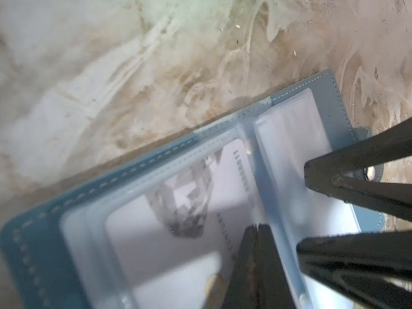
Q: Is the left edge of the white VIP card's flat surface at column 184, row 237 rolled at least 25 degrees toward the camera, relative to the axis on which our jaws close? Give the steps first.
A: Normal (right, down, forward): x=0.41, y=-0.01, z=-0.91
Line between the fingertips: x=0.98, y=0.02, z=-0.20
Result: Yep
